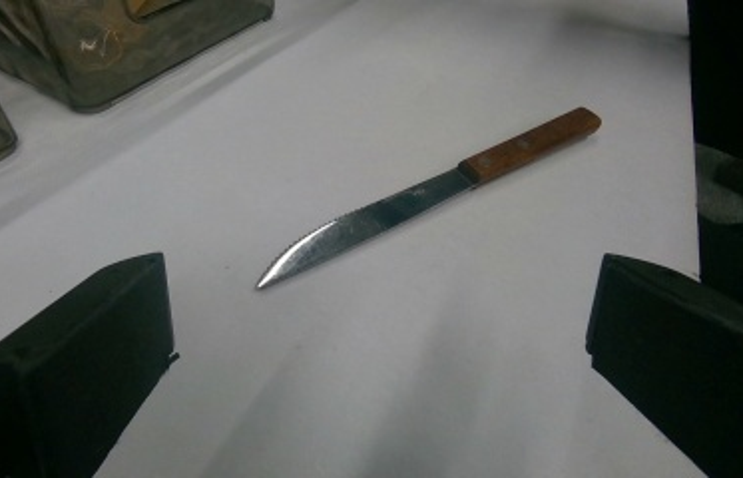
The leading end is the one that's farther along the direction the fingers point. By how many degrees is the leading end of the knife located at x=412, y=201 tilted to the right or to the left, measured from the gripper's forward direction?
to the right by 60 degrees

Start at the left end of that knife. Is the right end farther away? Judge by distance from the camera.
yes

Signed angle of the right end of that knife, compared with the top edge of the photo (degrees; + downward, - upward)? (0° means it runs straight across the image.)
-25

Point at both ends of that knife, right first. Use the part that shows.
x=597, y=114 and x=252, y=276

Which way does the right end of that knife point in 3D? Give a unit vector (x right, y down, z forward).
x=0.80, y=-0.40, z=0.44

